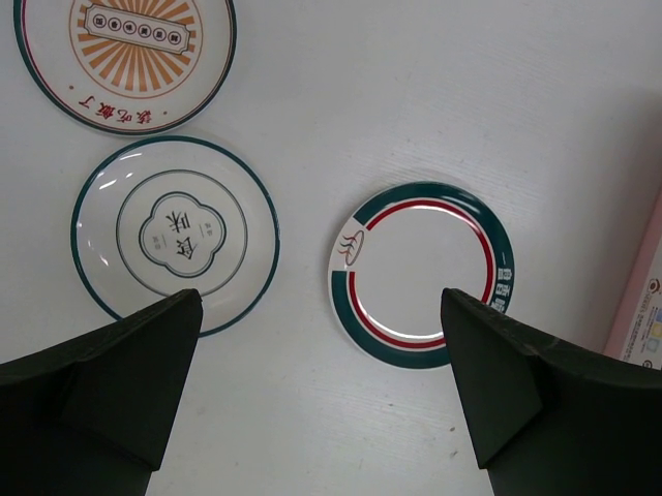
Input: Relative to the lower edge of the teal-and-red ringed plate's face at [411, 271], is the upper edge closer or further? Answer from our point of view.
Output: Closer
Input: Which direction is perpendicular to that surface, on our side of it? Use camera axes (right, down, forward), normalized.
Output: x=0.07, y=0.10, z=-0.99
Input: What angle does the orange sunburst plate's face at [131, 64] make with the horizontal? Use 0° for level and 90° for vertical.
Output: 2°
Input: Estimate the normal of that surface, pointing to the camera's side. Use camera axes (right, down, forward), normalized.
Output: x=0.08, y=0.07, z=-0.99
